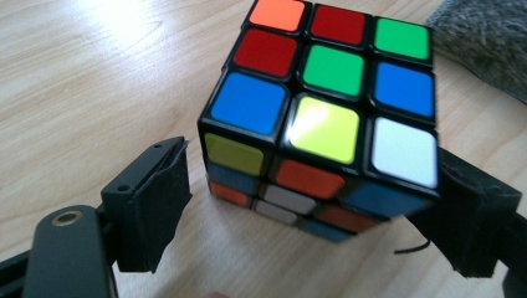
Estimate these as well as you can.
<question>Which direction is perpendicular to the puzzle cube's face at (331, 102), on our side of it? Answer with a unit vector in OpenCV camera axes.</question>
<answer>(0.06, -0.44, -0.89)</answer>
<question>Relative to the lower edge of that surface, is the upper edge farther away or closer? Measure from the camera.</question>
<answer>farther away</answer>
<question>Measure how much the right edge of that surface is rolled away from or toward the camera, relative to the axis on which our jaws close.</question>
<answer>away from the camera by 4 degrees</answer>
